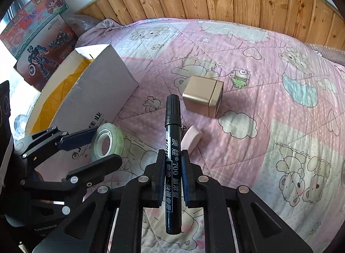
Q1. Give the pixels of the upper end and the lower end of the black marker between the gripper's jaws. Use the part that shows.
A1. (x=172, y=94) and (x=174, y=235)

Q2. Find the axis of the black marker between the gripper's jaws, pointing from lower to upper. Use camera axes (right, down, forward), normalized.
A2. [-0.01, -0.94, 0.35]

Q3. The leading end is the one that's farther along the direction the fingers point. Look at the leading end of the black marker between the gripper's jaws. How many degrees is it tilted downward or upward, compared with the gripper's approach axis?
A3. Up by 52 degrees.

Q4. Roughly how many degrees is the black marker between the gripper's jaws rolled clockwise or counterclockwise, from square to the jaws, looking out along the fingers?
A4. CCW by 1 degree.

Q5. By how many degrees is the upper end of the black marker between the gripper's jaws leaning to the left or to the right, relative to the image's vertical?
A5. Left by 1 degree.

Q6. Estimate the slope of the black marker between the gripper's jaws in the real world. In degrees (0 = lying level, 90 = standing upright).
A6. 2 degrees.

